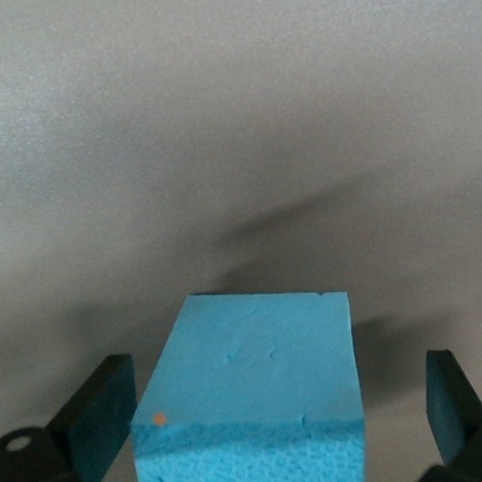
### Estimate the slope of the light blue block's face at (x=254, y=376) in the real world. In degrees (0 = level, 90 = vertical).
89°

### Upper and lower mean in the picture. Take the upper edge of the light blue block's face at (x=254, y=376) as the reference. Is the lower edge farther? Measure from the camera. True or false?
false

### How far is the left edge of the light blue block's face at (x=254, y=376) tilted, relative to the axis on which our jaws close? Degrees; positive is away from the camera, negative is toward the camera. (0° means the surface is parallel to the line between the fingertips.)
-1

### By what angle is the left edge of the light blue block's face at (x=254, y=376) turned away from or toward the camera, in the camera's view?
away from the camera by 4°

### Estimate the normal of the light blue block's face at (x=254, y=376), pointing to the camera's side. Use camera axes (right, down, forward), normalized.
(-0.05, -0.91, -0.42)

